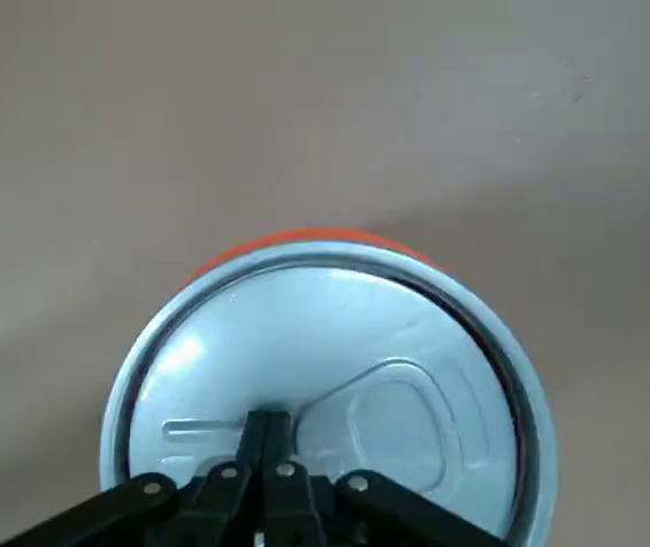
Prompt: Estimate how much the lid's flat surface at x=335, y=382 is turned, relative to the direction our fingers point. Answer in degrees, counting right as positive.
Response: -4

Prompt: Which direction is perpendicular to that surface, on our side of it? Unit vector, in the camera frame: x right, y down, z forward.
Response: [-0.01, 0.02, -1.00]

